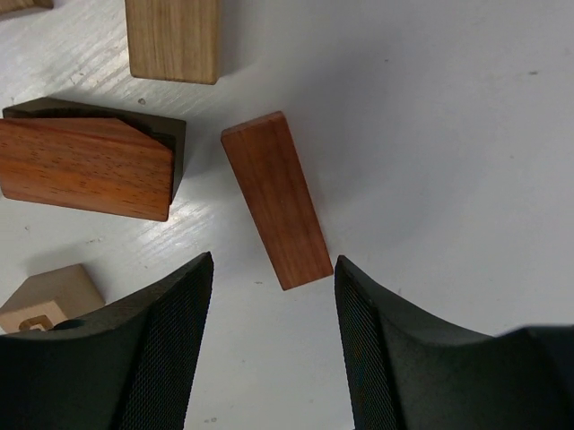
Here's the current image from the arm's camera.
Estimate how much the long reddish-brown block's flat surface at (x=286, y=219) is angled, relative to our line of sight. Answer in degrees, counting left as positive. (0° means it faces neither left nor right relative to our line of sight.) -8
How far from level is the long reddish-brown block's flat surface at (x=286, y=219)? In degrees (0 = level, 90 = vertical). 2°
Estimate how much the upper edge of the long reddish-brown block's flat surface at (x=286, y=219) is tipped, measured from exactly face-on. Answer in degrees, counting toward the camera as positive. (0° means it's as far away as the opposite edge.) 29
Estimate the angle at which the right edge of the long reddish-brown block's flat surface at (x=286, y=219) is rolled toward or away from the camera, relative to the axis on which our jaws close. Away by 7°
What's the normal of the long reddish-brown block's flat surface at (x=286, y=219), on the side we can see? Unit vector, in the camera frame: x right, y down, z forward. x=0.12, y=0.47, z=-0.87
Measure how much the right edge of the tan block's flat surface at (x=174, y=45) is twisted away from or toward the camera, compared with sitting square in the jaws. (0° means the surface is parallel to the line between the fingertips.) Away by 7°
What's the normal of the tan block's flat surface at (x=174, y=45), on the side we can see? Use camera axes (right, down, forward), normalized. x=0.11, y=0.45, z=-0.88
